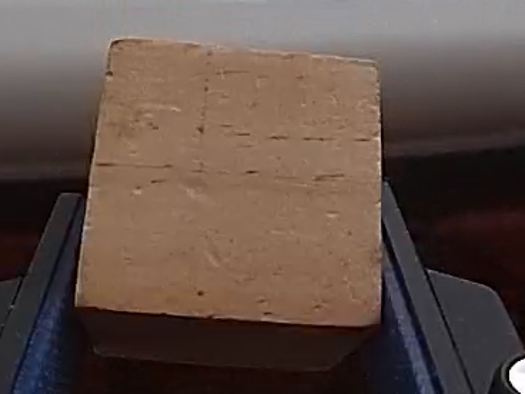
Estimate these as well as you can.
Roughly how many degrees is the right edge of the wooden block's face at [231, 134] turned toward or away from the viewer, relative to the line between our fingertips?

6° away

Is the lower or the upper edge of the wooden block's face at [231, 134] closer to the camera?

lower

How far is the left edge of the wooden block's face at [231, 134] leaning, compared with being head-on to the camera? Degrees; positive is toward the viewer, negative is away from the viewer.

8

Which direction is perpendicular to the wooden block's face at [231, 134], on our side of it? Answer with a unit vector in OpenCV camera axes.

[0.15, -0.41, -0.90]

